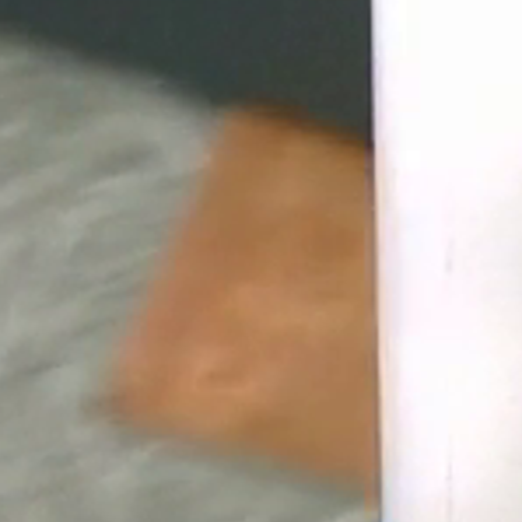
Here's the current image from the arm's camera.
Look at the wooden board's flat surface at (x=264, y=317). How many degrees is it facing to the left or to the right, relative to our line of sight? 4° left.
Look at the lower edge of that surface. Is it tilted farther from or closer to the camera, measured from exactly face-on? Closer.
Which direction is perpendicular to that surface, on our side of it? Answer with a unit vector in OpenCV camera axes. [-0.05, -0.53, -0.84]
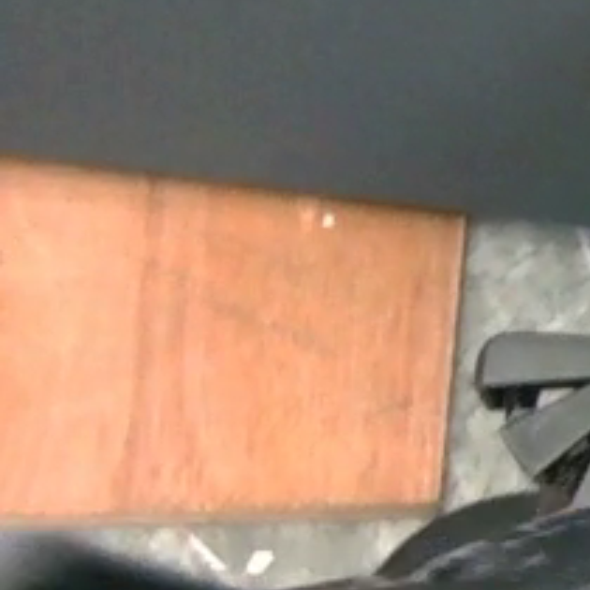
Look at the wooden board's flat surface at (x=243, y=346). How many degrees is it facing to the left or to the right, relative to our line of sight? 2° left.
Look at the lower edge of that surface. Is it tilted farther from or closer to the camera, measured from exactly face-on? Closer.
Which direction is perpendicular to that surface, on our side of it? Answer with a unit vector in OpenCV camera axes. [0.00, -0.47, -0.88]
